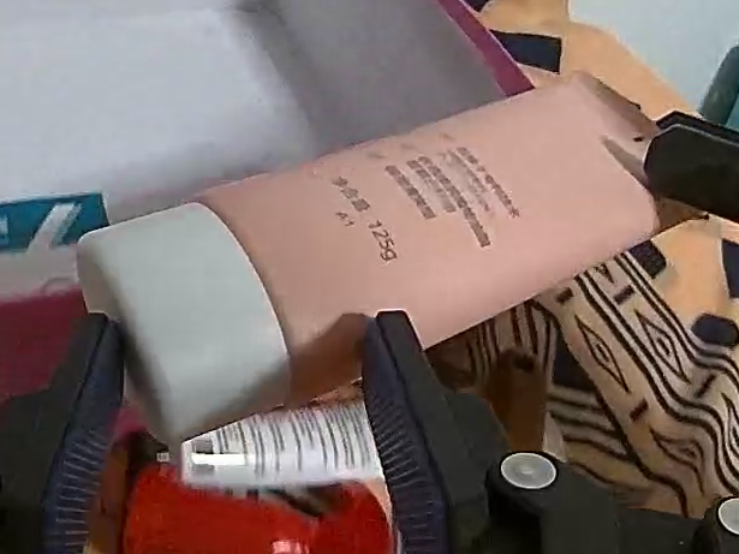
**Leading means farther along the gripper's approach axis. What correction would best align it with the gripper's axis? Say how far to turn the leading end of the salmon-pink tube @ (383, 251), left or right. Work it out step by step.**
Ends: right (653, 130); left (105, 356)
Axis, left to right (right, down, forward): [0.77, -0.32, 0.56]
Fingers: [-0.17, -0.43, 0.89]
Result: turn it 59° left

